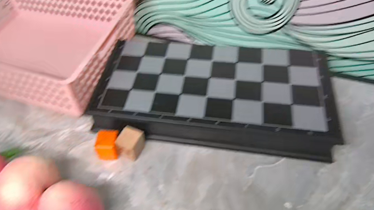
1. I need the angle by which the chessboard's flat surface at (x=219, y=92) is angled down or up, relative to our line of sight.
46 degrees up
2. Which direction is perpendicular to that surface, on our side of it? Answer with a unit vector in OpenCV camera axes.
[0.01, -0.70, -0.72]
